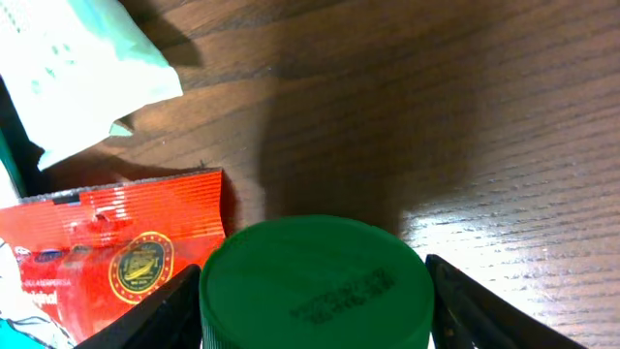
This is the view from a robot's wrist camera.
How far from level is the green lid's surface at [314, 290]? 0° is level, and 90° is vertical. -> 74°.
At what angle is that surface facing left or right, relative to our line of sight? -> 3° right.
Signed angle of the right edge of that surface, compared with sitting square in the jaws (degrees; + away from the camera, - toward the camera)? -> 2
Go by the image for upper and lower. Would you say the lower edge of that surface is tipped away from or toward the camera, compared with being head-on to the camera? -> Toward the camera.
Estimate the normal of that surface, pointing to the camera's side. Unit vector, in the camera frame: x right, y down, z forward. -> x=0.04, y=-0.83, z=-0.56
